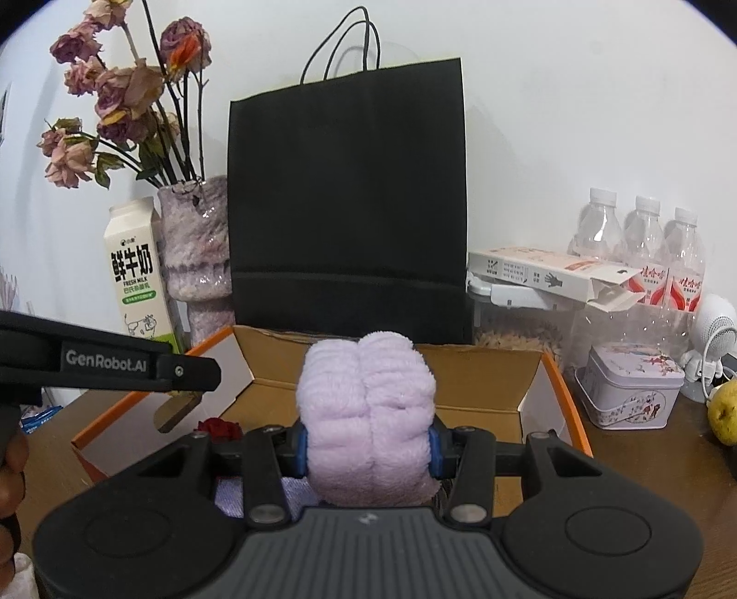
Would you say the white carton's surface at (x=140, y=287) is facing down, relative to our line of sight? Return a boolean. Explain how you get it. Normal (right, down, forward): [0.36, 0.26, -0.90]
Result: True
